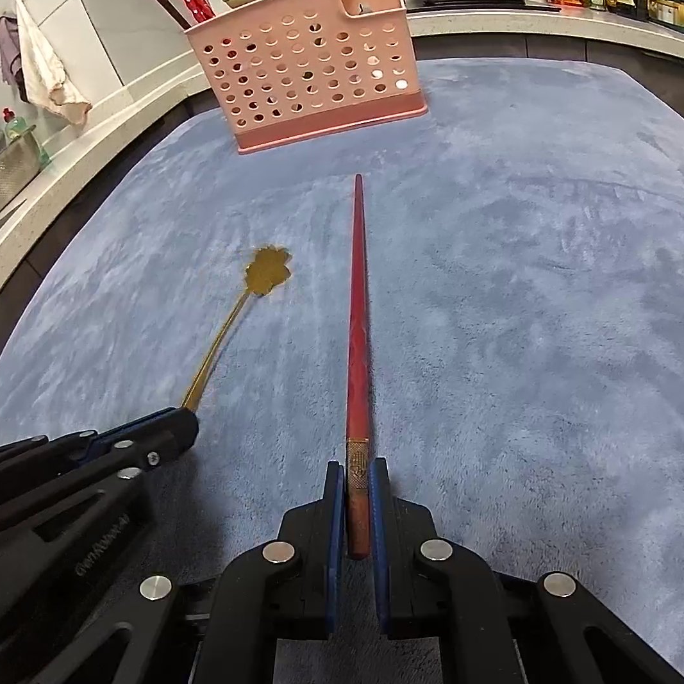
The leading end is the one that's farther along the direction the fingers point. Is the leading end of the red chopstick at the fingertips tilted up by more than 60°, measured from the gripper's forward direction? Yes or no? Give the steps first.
Ends: upper 359,174; lower 358,559
Axis, lower to upper (right, down, forward): x=0.03, y=-0.74, z=0.67
Fingers: x=0.04, y=-0.17, z=0.98
Result: No.
